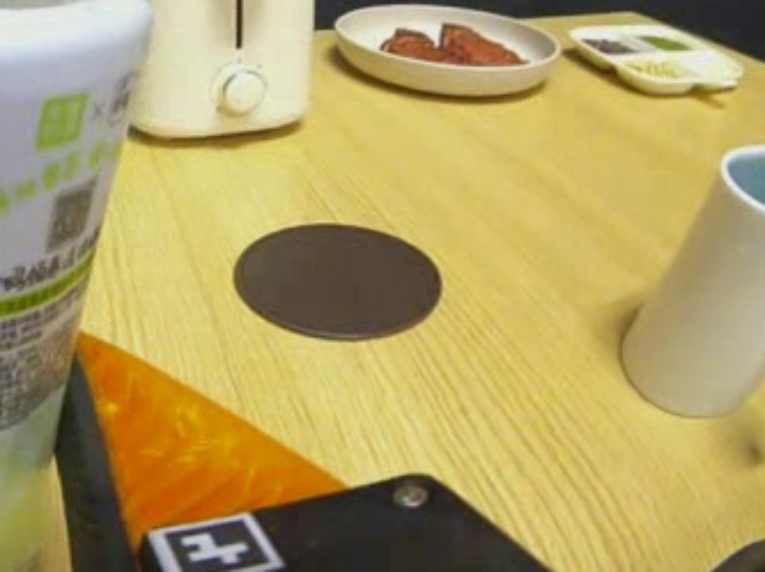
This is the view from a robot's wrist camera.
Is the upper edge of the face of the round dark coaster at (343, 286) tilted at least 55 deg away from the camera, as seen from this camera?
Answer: no
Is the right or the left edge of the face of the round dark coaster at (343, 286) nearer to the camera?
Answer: the left edge
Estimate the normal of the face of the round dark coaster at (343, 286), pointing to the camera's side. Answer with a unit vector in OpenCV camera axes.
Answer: [0.23, -0.71, -0.67]
